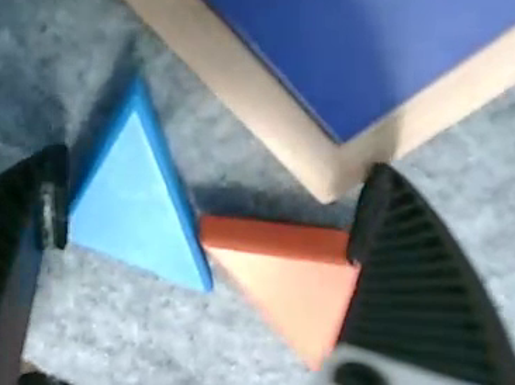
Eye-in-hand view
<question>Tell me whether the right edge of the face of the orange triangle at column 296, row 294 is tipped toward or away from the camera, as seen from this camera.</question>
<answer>away</answer>
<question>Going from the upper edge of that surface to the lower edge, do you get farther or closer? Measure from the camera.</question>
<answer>farther</answer>
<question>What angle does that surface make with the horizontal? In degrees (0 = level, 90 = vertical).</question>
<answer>4°</answer>
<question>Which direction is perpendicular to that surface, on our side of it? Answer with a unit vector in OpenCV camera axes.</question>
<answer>[0.10, 0.62, -0.78]</answer>
